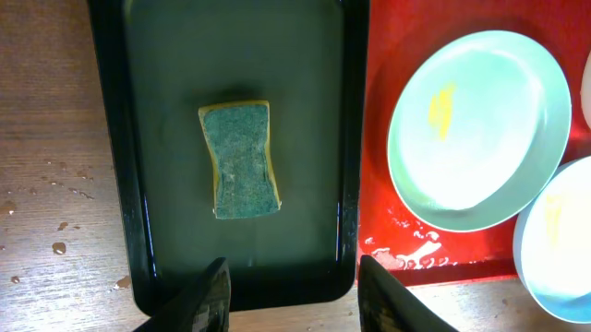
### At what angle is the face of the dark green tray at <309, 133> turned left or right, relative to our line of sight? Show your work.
Normal (right, down, forward): x=0.16, y=0.23, z=-0.96
Result: right by 12°

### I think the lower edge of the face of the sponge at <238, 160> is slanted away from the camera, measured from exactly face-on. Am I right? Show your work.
Normal (right, down, forward): x=0.17, y=0.22, z=-0.96
Result: yes

